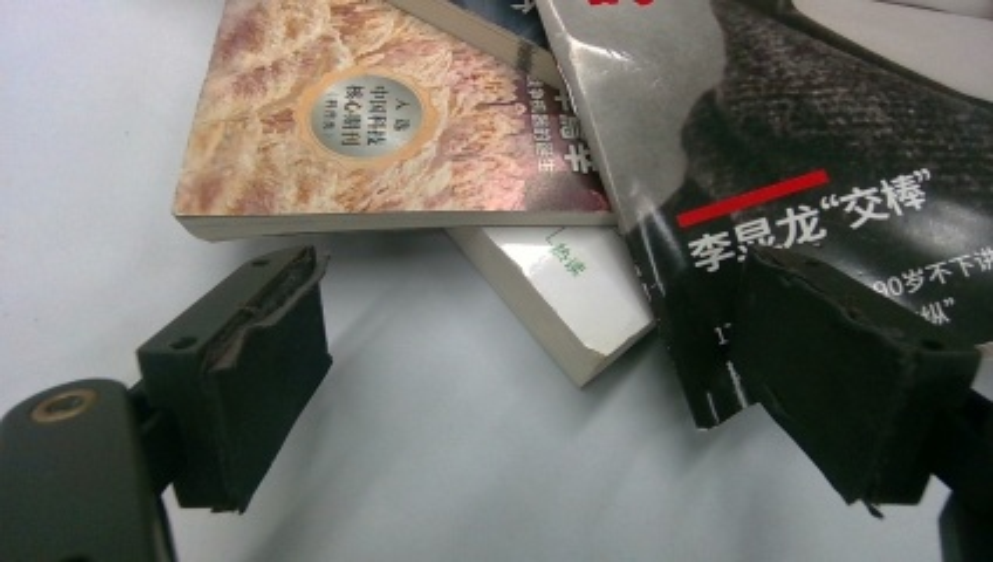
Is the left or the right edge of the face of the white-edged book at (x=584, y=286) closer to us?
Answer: the left edge
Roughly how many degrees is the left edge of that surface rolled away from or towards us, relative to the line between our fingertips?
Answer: 5° towards us
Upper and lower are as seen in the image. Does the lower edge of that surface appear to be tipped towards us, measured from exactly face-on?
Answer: yes
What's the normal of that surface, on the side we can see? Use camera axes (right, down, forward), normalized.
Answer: x=0.08, y=-0.45, z=-0.89
